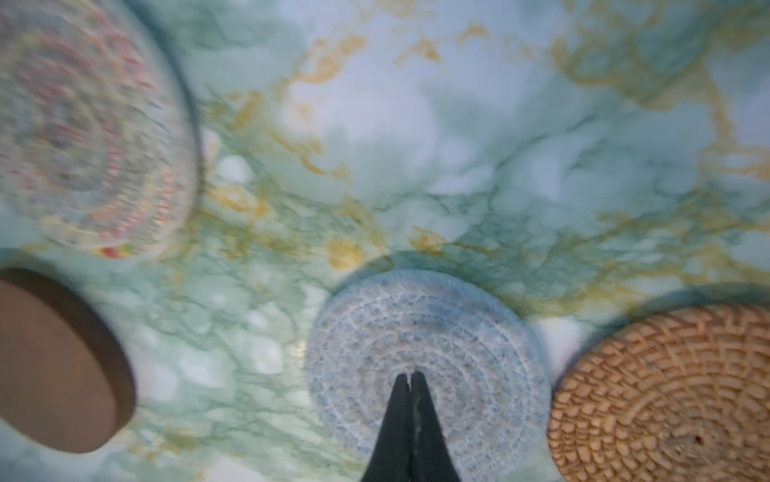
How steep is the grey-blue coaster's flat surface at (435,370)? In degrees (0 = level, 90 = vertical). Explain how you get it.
Normal (right, down, forward): x=-0.17, y=0.28, z=-0.94
Up: x=-0.18, y=0.30, z=-0.94
Result: 1 degree
